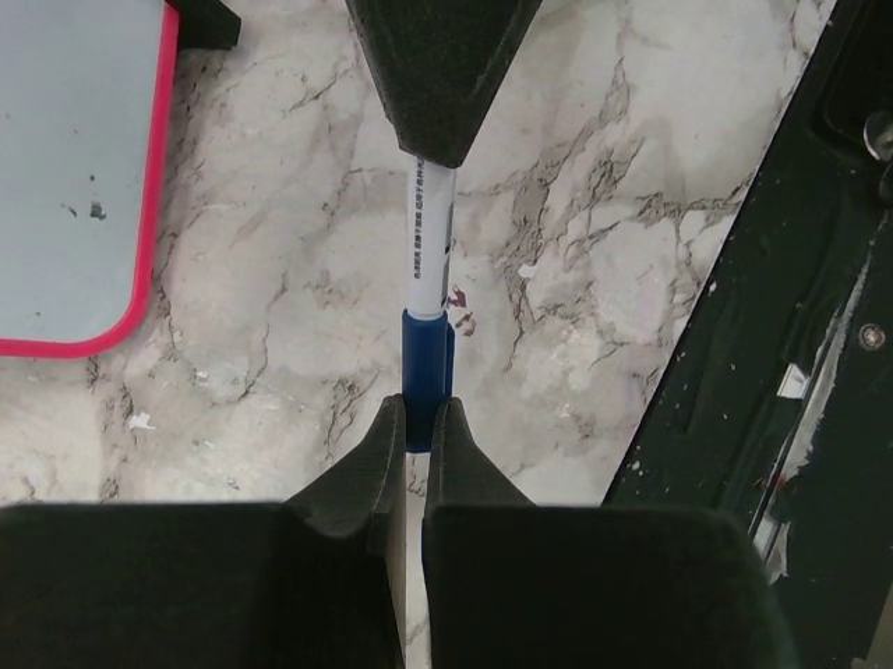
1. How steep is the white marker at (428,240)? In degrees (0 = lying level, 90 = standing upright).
49 degrees
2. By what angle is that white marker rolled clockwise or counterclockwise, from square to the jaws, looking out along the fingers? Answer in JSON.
{"direction": "clockwise", "degrees": 3}
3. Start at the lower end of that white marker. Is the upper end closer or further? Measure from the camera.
closer
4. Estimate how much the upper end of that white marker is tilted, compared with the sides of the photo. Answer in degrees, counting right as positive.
2
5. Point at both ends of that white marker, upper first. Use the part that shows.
(431,157) and (426,319)
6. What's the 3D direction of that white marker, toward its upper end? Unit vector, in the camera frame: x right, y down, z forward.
[0.05, -0.78, -0.62]
